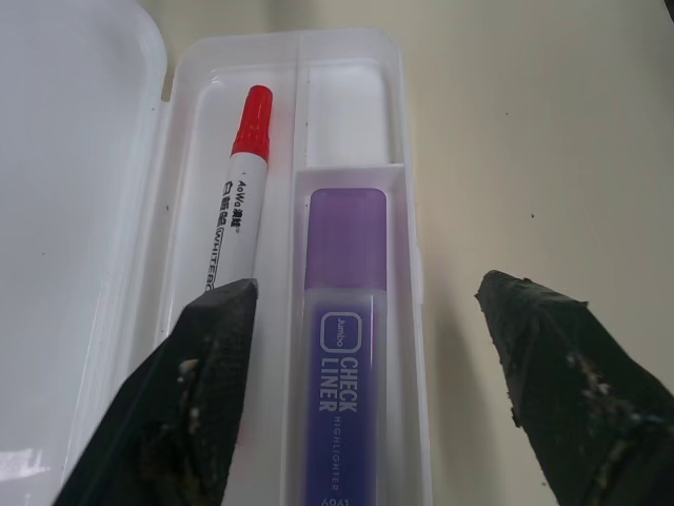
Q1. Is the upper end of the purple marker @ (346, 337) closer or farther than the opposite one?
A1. farther

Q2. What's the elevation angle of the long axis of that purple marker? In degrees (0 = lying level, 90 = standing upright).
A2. 1 degree

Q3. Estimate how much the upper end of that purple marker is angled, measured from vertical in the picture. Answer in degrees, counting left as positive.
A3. 0

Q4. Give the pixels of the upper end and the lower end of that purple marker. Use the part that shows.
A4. (346, 189) and (345, 505)

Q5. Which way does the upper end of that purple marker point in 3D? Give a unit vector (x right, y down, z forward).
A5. (0.01, -0.94, 0.34)

